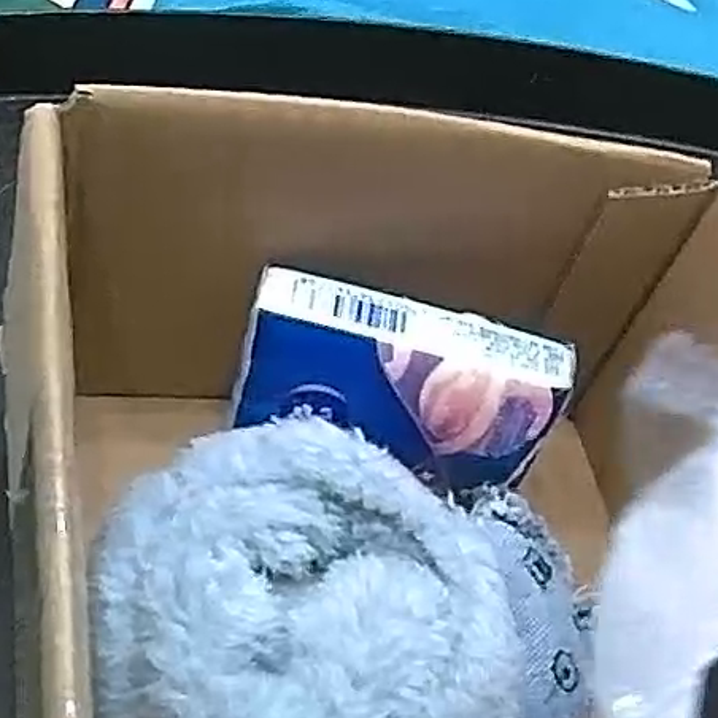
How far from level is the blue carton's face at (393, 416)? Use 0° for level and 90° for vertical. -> 72°
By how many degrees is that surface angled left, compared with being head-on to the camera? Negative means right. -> 3
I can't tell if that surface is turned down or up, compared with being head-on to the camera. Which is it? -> down
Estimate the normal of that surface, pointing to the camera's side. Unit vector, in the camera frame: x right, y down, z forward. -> [-0.06, 0.54, -0.84]
